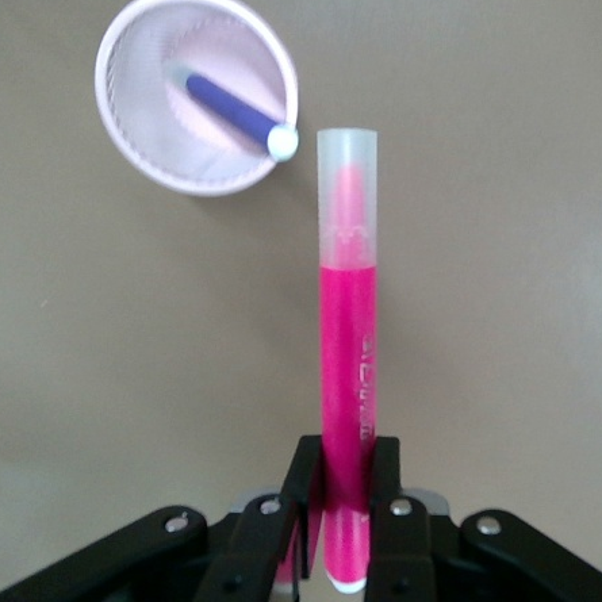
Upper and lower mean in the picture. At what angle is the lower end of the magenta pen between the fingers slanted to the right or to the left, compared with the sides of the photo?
0 deg
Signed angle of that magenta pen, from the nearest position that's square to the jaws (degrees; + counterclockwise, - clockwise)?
-1
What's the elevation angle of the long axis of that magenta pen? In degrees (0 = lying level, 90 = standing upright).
16 deg
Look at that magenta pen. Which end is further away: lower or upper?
lower
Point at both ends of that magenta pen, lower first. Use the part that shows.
(348,592) and (347,129)
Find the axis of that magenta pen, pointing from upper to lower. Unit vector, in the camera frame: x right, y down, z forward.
(0.02, 0.99, 0.17)
